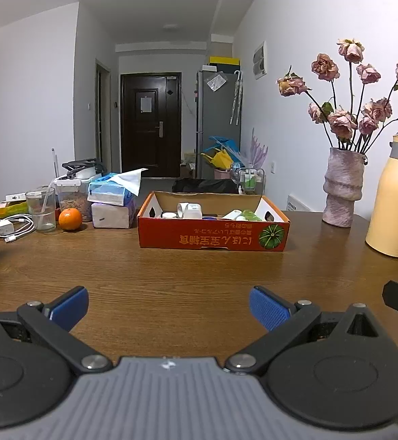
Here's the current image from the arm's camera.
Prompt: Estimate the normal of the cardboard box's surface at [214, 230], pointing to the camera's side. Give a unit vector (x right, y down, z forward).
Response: [0.03, 0.38, -0.92]

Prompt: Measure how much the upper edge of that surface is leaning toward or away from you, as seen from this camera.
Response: 25 degrees toward

